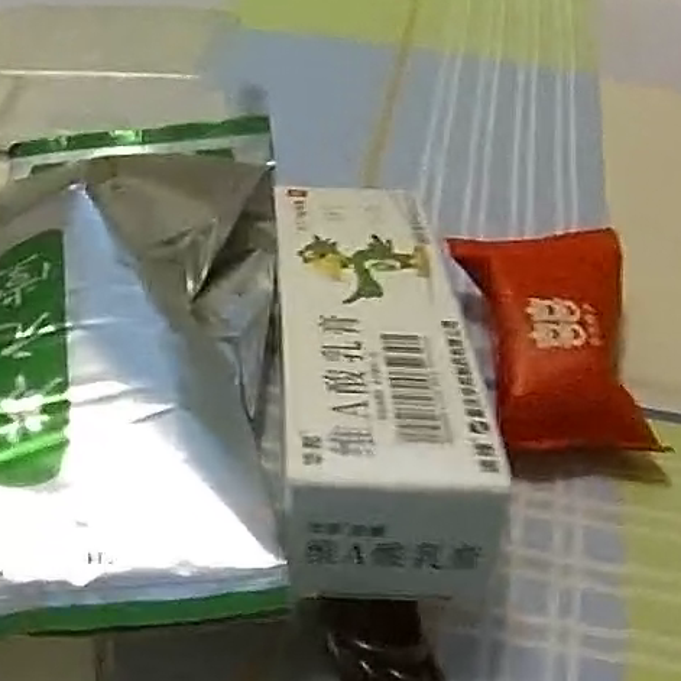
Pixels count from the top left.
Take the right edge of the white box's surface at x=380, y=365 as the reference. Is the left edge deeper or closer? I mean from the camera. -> Closer.
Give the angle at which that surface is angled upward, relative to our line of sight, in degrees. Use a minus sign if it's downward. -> 59
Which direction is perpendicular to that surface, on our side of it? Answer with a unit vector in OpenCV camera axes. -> [0.07, -0.86, -0.50]
